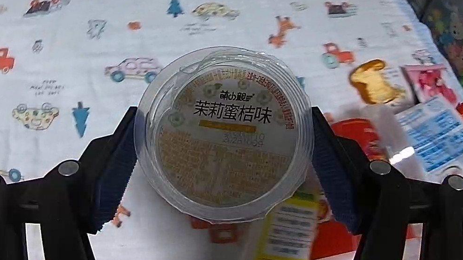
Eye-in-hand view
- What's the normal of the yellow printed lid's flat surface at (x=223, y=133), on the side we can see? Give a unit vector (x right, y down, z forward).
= [-0.11, -0.16, -0.98]
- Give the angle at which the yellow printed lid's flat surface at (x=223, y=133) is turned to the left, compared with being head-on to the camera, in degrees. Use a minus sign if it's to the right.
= 8
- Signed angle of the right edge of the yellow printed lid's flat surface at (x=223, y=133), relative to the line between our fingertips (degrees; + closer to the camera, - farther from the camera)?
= 9
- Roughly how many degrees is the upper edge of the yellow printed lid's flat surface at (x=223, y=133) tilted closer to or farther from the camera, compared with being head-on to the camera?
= 9° farther from the camera.
